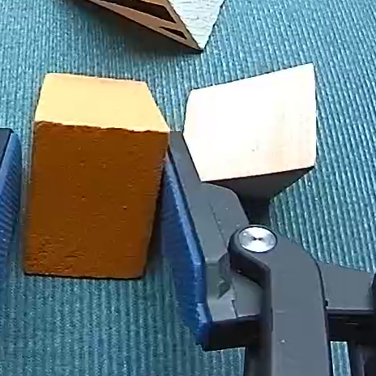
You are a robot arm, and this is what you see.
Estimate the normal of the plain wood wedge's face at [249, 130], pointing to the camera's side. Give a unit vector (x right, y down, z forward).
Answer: x=-0.45, y=-0.31, z=-0.83
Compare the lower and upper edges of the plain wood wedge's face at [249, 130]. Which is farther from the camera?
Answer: The upper edge.
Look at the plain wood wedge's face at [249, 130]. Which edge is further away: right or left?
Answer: The left edge.
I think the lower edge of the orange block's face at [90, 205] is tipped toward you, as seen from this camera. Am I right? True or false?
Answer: False.
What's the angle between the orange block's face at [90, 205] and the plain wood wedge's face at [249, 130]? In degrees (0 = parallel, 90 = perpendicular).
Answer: 61 deg.
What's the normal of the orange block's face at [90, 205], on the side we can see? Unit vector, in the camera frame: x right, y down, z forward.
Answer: x=0.21, y=0.45, z=-0.87
